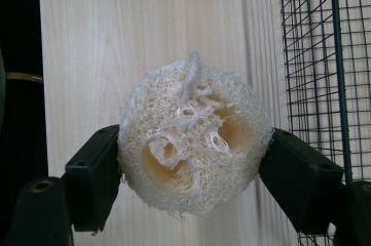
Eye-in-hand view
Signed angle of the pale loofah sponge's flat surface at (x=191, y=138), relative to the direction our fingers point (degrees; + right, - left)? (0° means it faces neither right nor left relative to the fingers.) 6
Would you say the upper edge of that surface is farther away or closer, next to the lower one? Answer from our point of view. closer
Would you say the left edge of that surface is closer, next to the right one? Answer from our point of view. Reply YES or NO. YES
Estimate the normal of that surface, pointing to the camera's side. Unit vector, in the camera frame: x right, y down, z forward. (0.18, 0.12, -0.98)
